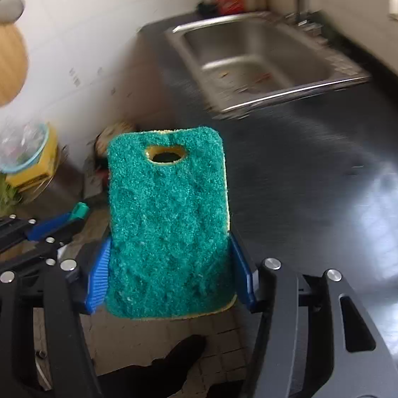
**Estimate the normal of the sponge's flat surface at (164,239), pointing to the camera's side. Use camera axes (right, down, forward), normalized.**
[0.12, -0.18, -0.98]

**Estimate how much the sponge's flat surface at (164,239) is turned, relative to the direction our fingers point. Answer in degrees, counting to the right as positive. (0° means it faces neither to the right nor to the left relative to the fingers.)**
0

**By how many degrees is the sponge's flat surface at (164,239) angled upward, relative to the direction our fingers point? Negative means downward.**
33

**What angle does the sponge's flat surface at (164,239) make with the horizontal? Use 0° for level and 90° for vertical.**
22°

